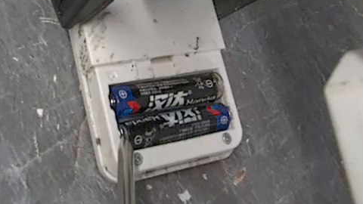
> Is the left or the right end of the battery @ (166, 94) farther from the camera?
The right end
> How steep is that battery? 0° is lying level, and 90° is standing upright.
2°
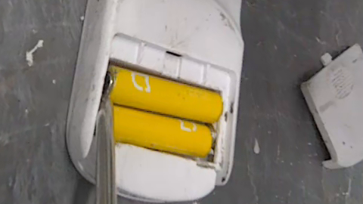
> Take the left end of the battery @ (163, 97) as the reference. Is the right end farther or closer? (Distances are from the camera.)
Farther
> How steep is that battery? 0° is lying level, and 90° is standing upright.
15°
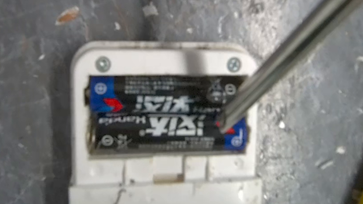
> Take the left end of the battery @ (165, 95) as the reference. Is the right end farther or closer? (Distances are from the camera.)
Farther
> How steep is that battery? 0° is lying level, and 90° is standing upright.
1°
